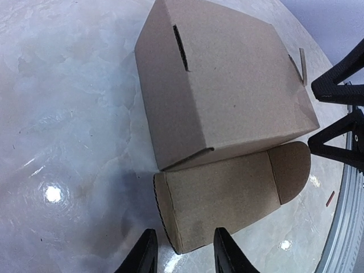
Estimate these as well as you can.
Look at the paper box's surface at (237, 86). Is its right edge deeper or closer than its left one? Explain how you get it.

Normal (right, down, forward): [0.40, -0.28, -0.87]
Result: deeper

